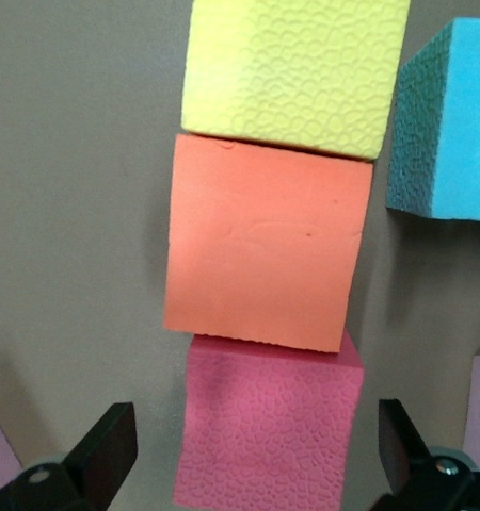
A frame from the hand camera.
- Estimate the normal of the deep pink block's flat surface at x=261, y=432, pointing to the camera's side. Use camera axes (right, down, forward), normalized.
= [-0.11, 0.17, -0.98]
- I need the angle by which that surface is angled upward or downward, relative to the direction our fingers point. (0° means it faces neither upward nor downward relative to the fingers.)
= 4 degrees down
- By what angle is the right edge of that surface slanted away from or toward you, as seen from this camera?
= 4 degrees toward
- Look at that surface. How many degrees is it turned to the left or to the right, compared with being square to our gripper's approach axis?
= 1 degree left
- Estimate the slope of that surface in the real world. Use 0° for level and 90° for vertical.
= 1 degree
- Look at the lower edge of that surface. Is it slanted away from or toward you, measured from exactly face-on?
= away
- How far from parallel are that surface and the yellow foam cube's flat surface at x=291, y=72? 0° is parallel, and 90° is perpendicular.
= 2 degrees
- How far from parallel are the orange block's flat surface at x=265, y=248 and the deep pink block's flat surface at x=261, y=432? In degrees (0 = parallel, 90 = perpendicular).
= 2 degrees
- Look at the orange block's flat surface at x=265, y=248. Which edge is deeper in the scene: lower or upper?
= lower
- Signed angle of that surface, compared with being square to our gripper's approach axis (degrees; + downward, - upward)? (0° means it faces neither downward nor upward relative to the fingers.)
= 5
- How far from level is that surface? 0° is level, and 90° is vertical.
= 2 degrees
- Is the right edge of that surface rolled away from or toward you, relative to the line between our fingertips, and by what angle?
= 0 degrees
